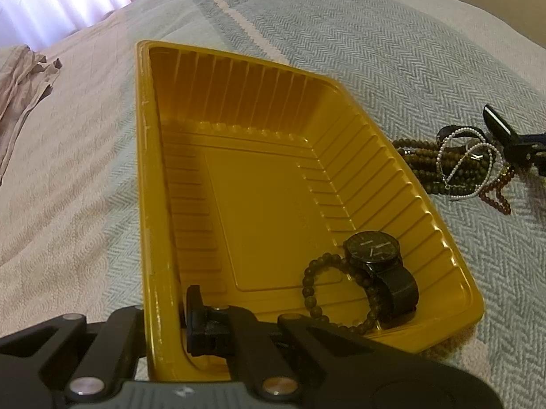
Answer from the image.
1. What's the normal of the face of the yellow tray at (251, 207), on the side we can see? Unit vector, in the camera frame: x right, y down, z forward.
[0.37, -0.61, -0.70]
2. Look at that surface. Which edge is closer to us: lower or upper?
lower
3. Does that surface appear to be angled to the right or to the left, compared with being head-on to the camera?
right
